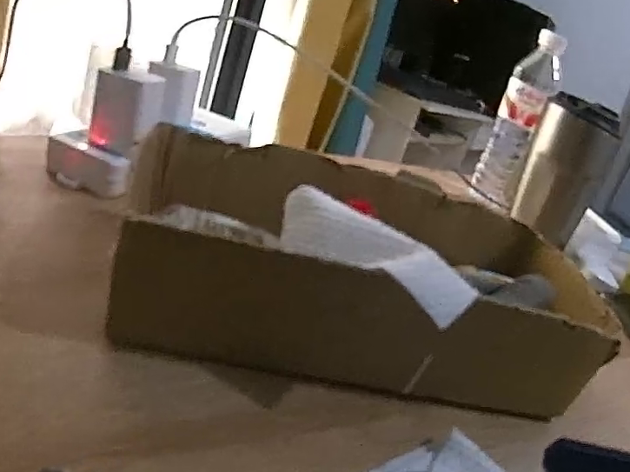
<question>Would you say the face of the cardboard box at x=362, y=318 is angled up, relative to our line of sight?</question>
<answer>No.</answer>
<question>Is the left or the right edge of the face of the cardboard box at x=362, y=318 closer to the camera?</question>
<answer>Left.</answer>
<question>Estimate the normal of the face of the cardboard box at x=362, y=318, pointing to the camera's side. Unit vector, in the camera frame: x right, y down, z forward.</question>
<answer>x=0.08, y=0.58, z=-0.81</answer>
